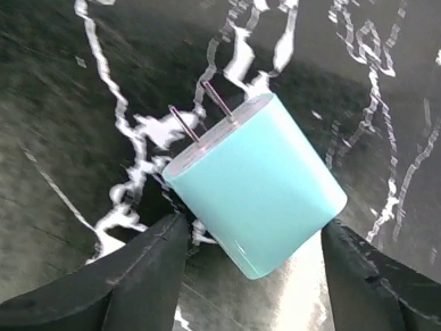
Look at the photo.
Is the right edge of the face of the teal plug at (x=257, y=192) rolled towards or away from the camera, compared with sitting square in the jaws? away
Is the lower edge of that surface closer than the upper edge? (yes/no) no
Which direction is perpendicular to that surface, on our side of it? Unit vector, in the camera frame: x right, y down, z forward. [0.06, 0.24, -0.97]
